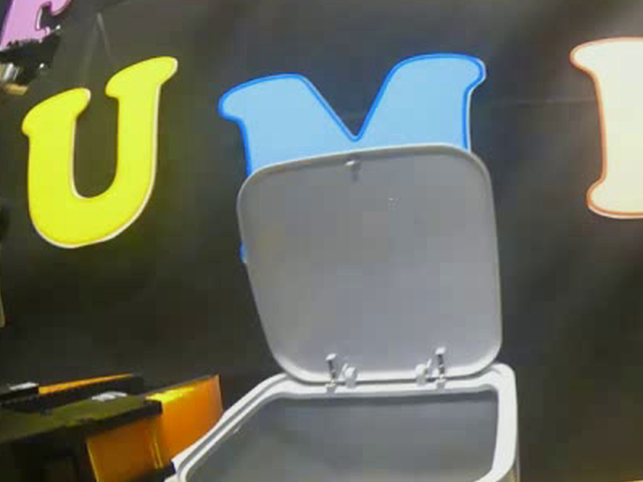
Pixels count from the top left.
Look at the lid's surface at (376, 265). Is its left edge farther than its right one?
Yes.
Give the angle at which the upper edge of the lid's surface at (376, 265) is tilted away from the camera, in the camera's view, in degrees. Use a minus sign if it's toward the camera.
-12
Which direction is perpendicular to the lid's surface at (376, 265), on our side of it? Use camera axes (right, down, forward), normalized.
x=-0.31, y=0.15, z=-0.94
